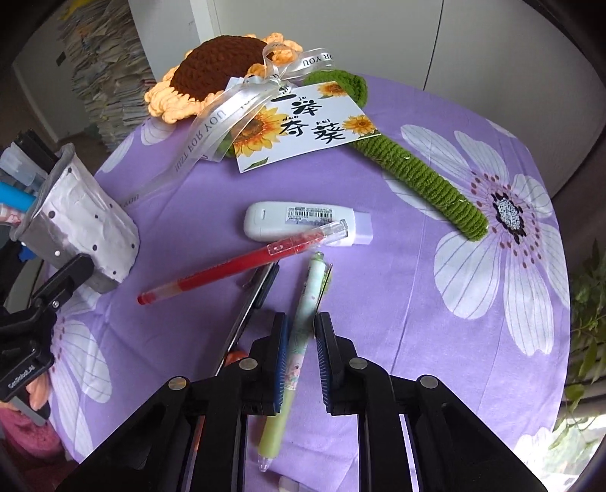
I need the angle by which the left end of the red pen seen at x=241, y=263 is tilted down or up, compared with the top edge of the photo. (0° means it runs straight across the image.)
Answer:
Down by 20°.
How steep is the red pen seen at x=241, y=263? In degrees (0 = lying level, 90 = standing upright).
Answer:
8°.
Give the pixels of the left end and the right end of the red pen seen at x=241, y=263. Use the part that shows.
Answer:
x=138, y=302 and x=347, y=227
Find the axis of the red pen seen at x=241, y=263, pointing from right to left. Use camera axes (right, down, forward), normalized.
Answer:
x=-0.94, y=0.33, z=0.02
